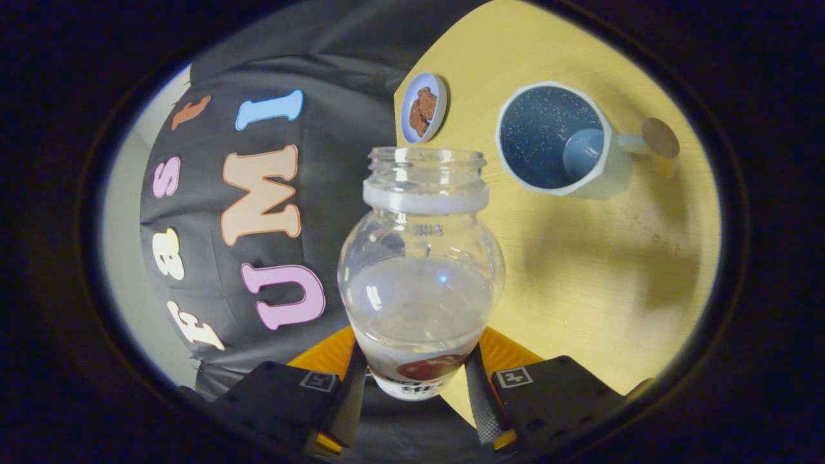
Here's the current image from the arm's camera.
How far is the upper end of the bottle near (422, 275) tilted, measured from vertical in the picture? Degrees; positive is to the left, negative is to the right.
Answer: -5
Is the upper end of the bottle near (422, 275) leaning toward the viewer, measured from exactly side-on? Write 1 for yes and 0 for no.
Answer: 1
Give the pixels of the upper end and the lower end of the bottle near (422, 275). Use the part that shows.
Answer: (432, 148) and (409, 400)
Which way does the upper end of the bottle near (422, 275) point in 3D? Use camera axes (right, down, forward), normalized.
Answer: x=0.06, y=-0.99, z=-0.11
